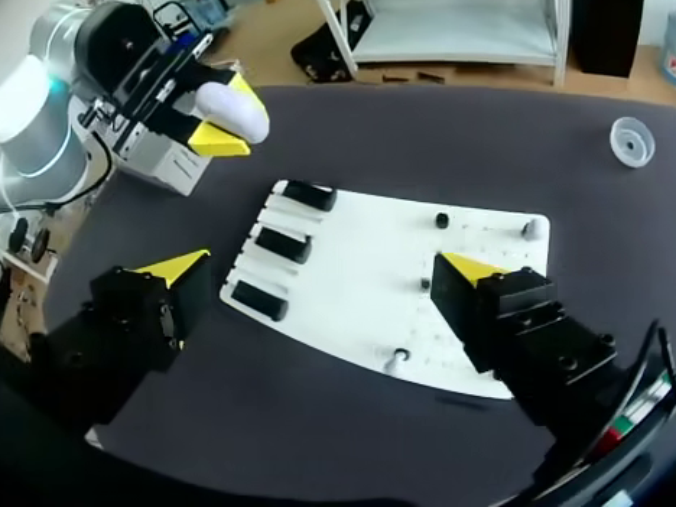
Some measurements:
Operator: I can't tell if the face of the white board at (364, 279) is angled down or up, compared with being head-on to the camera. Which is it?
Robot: up
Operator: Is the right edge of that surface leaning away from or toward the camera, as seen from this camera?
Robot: toward
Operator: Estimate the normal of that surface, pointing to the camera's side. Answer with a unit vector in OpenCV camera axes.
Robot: x=-0.34, y=-0.35, z=-0.87
